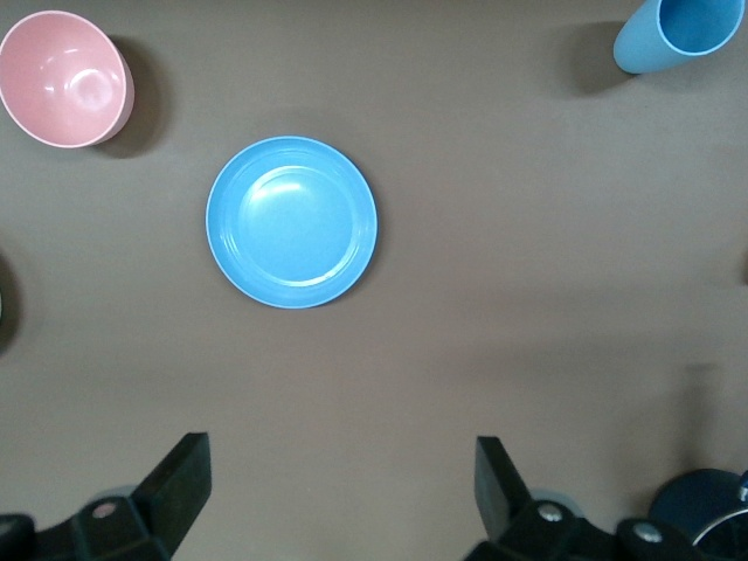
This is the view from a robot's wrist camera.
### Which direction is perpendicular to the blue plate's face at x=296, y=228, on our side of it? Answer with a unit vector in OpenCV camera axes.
(-0.01, 0.16, -0.99)

